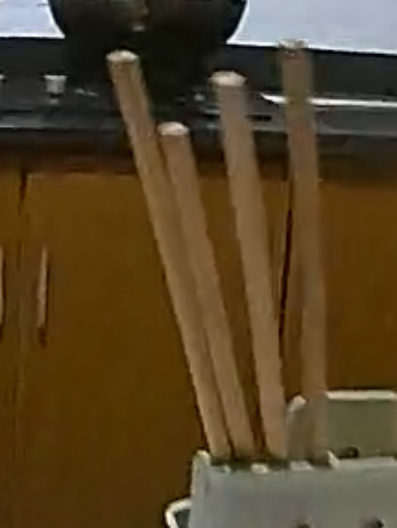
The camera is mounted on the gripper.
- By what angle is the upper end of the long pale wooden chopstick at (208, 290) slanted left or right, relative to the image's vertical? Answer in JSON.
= {"direction": "left", "degrees": 13}
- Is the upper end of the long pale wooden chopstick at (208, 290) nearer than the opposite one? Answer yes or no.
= Yes
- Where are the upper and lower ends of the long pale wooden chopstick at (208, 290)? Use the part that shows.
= (168, 122) and (244, 458)
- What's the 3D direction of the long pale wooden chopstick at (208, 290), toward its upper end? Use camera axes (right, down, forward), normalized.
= x=-0.21, y=-0.89, z=-0.41
